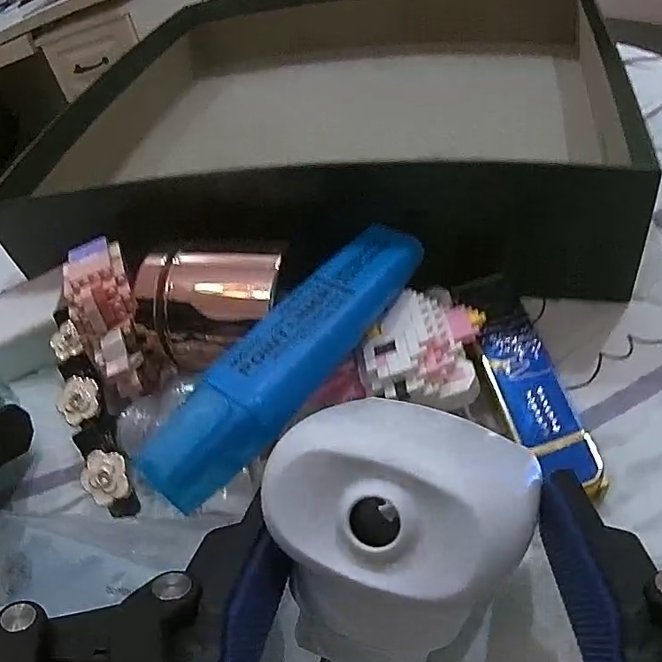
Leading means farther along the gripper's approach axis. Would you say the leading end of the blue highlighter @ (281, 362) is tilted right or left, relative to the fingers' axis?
right

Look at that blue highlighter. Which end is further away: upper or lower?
upper

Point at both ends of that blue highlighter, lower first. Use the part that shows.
(157, 495) and (410, 233)

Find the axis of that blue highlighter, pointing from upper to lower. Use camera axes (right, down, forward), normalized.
(-0.62, 0.64, -0.46)

